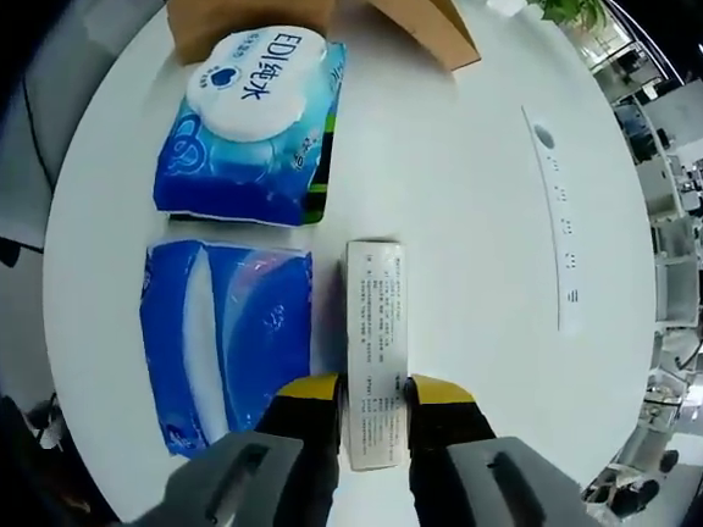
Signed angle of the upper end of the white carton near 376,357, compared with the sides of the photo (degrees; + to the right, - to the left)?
0
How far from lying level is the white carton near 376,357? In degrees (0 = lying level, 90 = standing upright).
10 degrees
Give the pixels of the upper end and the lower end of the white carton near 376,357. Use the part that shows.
375,241 and 377,470
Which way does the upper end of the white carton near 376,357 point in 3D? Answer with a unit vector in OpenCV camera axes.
(0.02, -0.96, 0.28)
